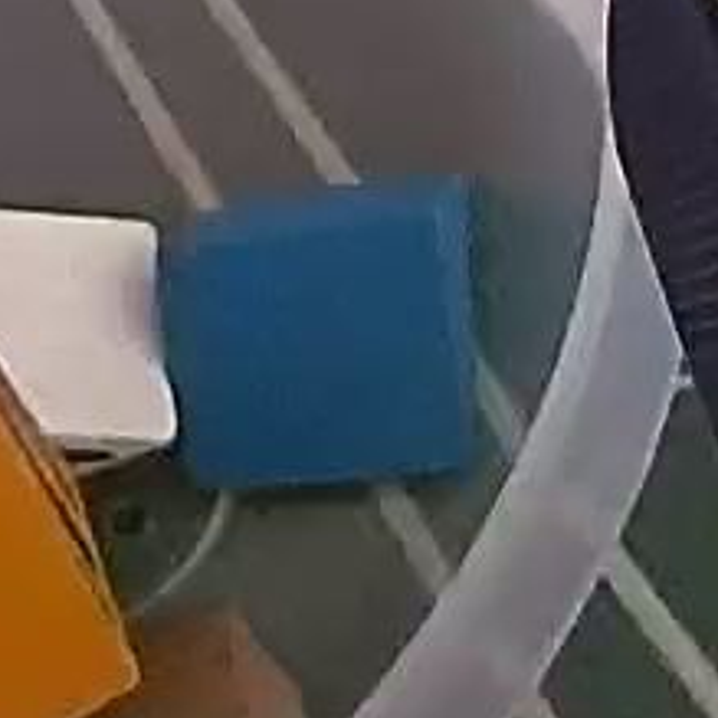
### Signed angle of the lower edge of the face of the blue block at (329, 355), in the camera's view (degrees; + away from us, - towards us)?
8

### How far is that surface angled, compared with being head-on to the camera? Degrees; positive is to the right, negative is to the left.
-7

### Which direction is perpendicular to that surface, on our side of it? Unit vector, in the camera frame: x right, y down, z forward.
x=-0.10, y=0.15, z=-0.98

